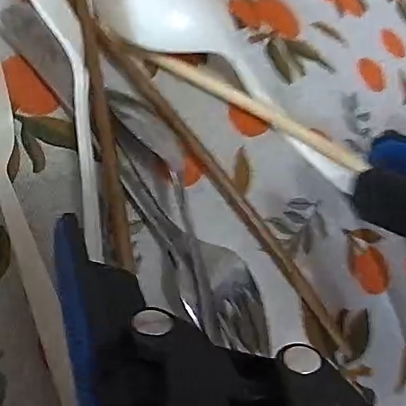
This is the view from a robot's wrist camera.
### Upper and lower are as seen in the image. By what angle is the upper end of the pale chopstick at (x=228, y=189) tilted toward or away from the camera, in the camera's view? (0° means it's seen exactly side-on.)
Toward the camera by 5 degrees.

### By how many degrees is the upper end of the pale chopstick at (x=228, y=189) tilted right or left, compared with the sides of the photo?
Left by 38 degrees.

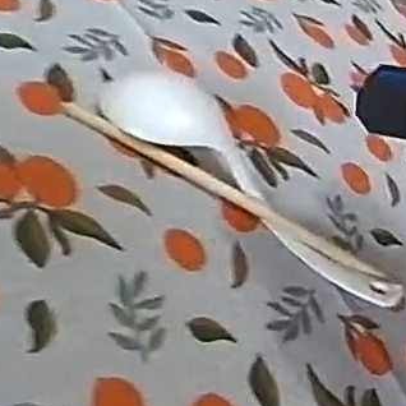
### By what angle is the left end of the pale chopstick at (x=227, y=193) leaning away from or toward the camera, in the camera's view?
Toward the camera by 9 degrees.

